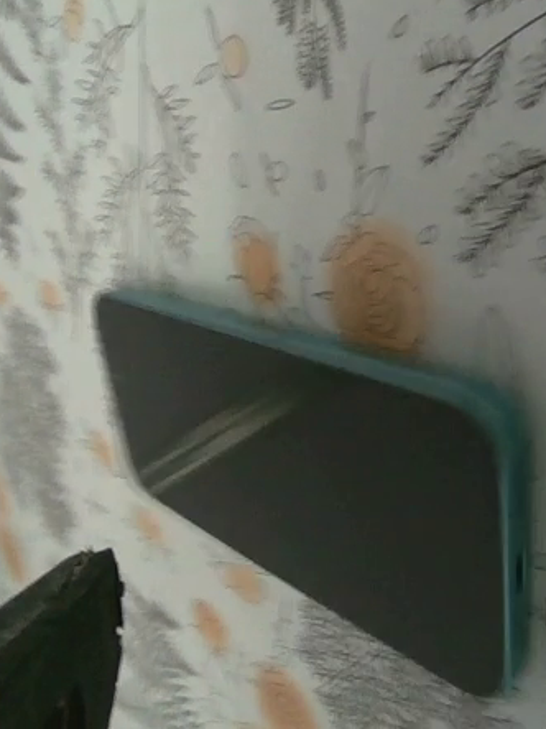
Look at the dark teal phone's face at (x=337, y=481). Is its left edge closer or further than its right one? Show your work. Normal (right, down, forward): (-0.74, 0.35, -0.57)
Result: Further
